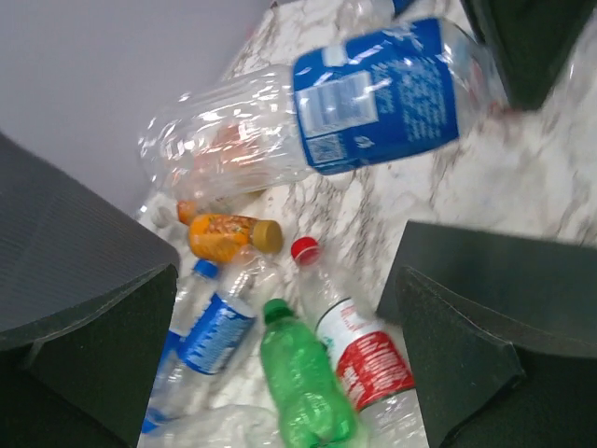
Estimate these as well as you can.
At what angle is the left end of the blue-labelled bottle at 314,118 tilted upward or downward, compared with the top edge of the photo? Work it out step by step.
Ends: left 145,166; right 501,66
Result: down by 16°
